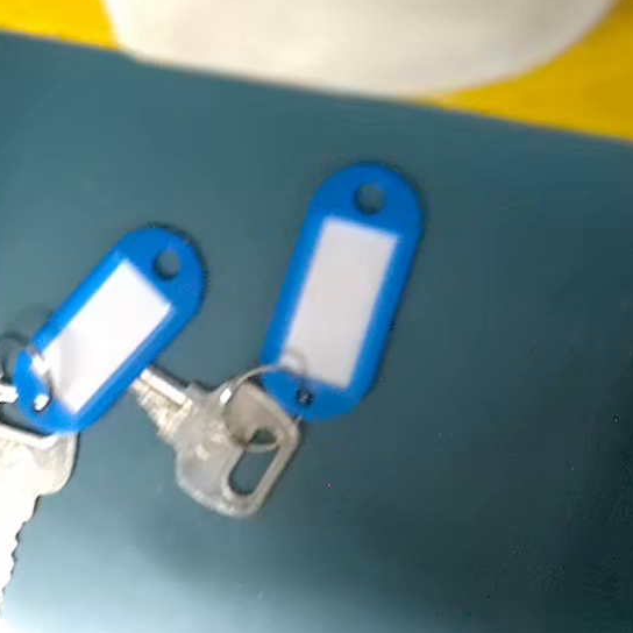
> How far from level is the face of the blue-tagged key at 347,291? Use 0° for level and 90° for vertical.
8°.
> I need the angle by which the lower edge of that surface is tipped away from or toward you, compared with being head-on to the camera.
Toward by 5°.
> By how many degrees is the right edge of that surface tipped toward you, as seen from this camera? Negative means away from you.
-2
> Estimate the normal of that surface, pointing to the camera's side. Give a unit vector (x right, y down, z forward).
[0.00, -0.05, -1.00]
